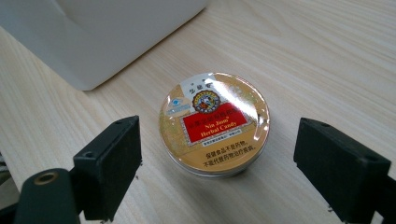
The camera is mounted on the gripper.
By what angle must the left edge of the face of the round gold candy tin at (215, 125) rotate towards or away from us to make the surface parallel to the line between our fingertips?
Turn it 6 degrees towards us.

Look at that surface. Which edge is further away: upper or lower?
Upper.

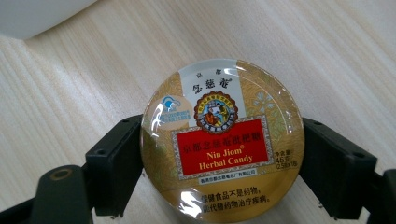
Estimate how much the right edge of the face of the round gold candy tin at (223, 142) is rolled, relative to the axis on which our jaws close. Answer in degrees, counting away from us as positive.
-2

